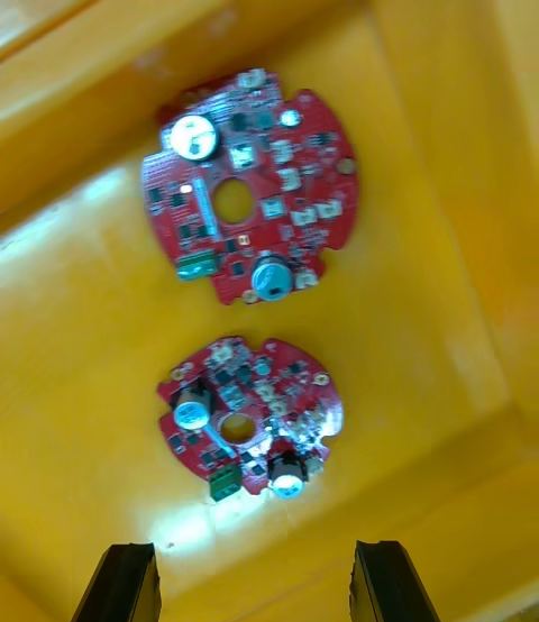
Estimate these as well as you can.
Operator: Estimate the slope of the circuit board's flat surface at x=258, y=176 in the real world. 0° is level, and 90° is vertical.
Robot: 9°
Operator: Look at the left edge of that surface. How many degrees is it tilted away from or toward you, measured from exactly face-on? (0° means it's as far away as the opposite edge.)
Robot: 0°
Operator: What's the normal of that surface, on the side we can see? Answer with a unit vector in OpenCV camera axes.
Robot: x=0.02, y=0.30, z=-0.95
